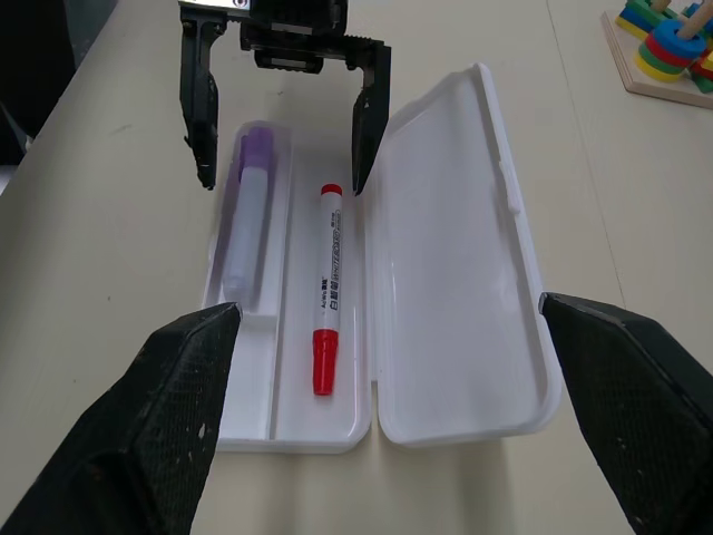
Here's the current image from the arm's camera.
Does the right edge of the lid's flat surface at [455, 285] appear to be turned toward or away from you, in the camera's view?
Toward me.

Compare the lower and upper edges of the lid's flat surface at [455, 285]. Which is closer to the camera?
The lower edge.

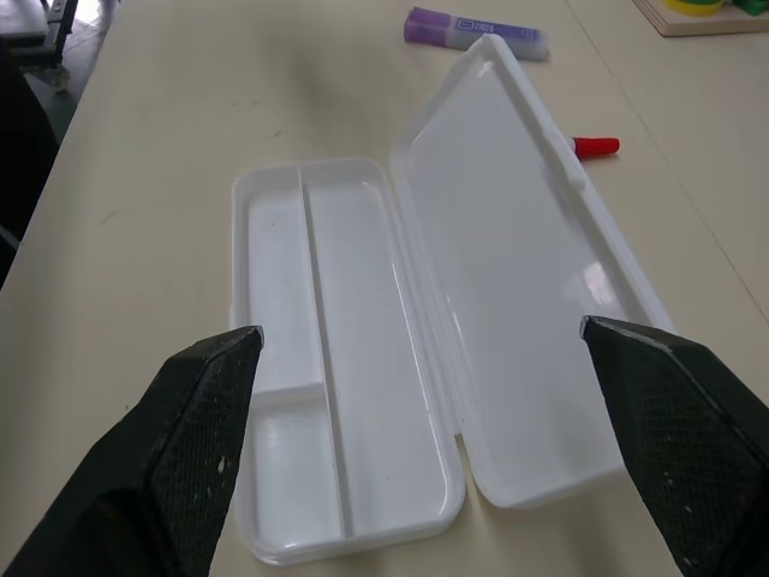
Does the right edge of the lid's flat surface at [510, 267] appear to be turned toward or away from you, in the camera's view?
Toward me.

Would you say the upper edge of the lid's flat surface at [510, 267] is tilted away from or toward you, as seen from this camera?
Away from me.

